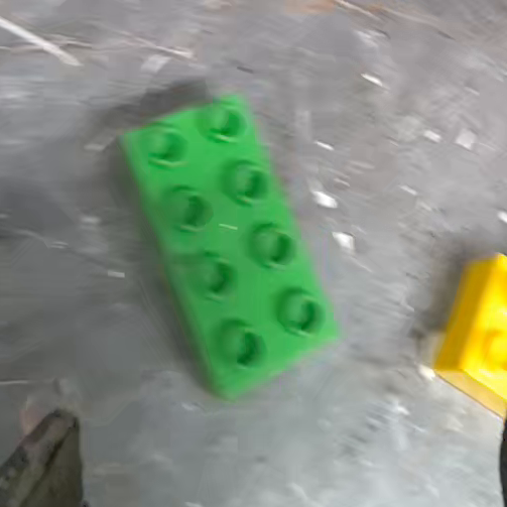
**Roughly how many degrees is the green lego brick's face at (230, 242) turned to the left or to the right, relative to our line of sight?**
right by 11 deg

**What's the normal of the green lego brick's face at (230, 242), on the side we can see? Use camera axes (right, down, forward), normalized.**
x=0.22, y=-0.13, z=-0.97

